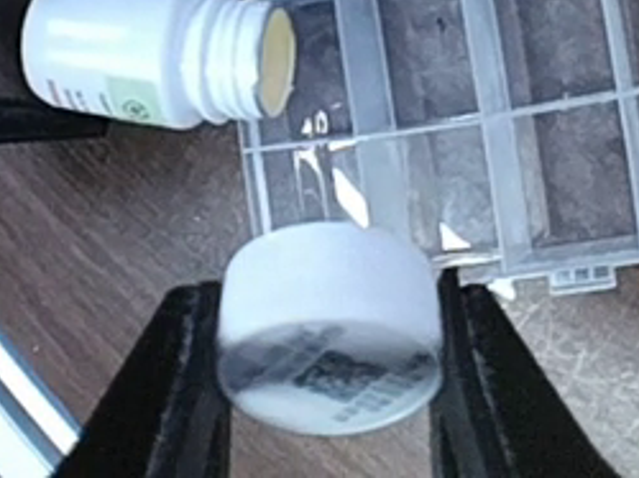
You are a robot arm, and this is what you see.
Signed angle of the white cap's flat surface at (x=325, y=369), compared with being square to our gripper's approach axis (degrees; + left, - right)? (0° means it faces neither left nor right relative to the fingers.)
-3
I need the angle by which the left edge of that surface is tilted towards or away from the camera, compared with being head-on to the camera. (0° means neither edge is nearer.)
5 degrees towards
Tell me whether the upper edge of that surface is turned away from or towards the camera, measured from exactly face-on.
towards
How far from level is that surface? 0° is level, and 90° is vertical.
42 degrees
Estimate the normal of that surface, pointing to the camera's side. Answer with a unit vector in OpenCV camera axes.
[0.04, 0.70, -0.71]
